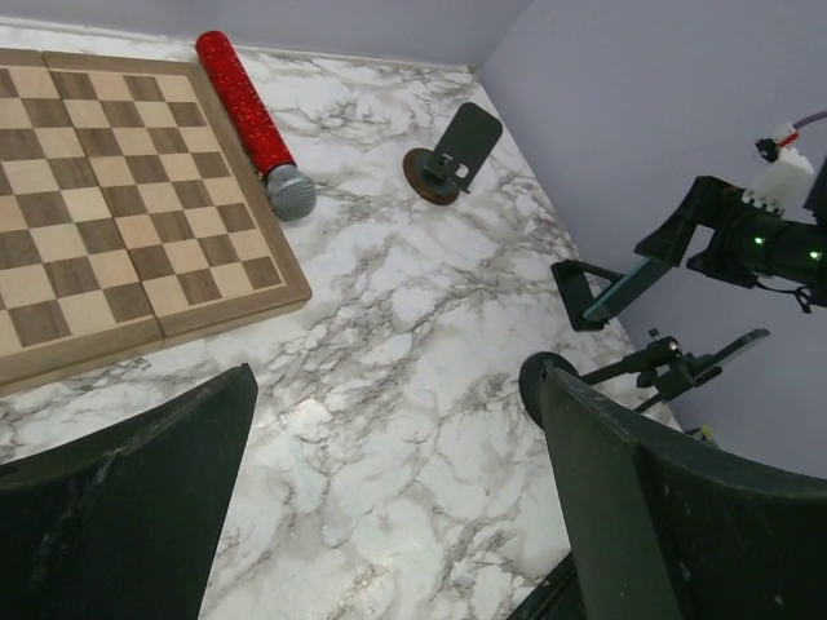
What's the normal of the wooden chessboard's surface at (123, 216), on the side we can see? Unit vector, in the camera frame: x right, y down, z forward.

(0.53, -0.42, -0.74)

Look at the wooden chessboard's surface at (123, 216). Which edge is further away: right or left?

the right edge

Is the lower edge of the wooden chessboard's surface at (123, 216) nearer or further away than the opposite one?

nearer

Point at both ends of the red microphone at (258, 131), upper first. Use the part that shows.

(204, 33) and (304, 215)

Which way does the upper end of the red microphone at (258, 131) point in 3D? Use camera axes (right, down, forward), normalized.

(-0.49, -0.85, 0.20)

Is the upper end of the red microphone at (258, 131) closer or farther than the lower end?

farther

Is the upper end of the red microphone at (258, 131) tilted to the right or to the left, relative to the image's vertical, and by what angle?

29 degrees to the left

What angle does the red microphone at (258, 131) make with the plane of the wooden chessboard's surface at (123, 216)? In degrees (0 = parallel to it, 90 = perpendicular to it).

3 degrees

